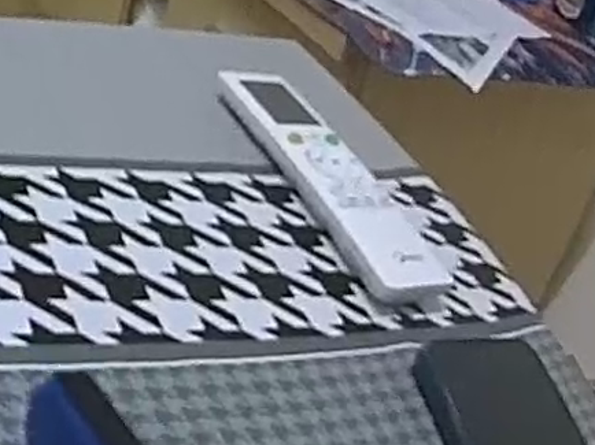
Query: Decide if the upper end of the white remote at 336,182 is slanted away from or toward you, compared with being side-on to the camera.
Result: away
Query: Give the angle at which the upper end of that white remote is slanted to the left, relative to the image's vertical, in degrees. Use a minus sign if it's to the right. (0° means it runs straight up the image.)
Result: 39
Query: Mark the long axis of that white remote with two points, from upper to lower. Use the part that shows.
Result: 230,62 and 431,309
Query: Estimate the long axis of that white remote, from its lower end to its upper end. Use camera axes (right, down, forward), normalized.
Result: x=-0.48, y=-0.60, z=0.64
